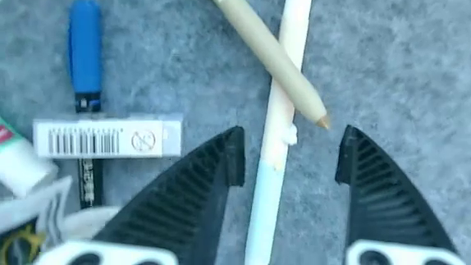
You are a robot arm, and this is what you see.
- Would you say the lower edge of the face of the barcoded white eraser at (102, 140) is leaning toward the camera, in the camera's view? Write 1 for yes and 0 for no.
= 0
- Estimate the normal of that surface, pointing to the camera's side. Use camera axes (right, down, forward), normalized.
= [0.07, 0.27, -0.96]
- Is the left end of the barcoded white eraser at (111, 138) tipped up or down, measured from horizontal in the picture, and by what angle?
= 0 degrees
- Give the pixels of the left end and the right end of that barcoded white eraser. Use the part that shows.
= (31, 138) and (181, 138)
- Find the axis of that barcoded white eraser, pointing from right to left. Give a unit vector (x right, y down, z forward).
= [-1.00, -0.01, -0.07]
